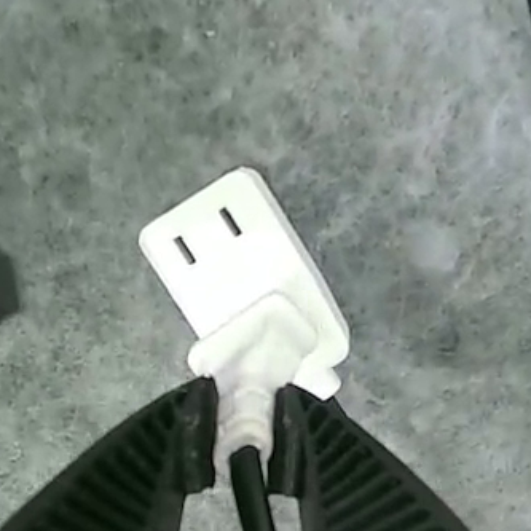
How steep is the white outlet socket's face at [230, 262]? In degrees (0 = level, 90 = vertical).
9°
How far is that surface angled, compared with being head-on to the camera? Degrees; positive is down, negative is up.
8
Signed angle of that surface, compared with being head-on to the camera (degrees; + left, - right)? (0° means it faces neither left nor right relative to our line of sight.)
7
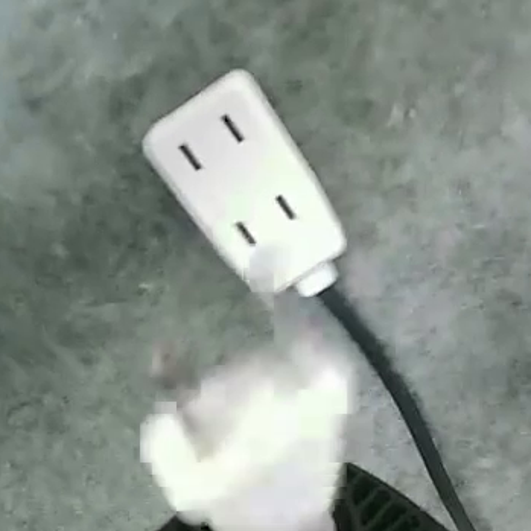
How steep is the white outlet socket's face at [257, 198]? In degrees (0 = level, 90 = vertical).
8°
